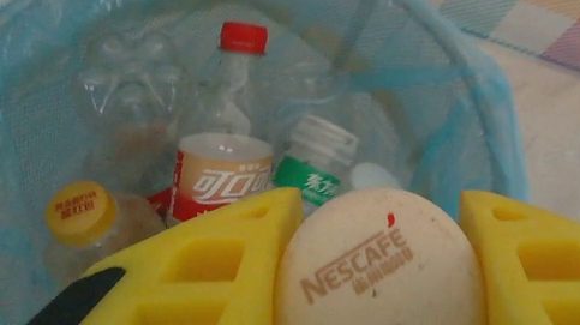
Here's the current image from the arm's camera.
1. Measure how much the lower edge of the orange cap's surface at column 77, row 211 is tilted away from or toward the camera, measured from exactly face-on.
Toward the camera by 18 degrees.
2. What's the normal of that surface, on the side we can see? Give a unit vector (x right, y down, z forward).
[0.15, -0.37, -0.92]
